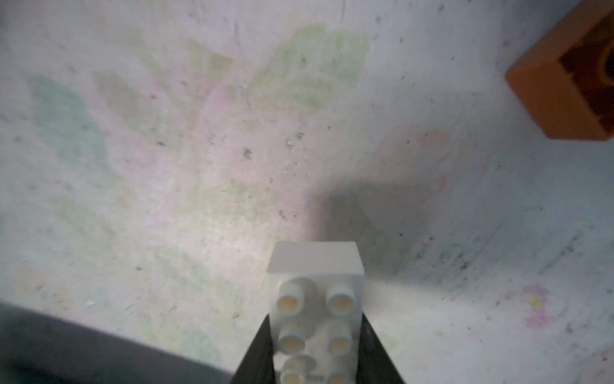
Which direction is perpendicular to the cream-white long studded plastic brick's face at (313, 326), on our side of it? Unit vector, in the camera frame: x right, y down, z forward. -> [0.02, 0.15, -0.99]
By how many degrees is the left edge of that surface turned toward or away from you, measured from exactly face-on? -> toward by 4 degrees
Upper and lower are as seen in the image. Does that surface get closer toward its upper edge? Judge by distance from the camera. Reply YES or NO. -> YES
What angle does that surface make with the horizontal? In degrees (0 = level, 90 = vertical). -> 9 degrees
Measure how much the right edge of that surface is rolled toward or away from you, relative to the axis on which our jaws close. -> away by 2 degrees
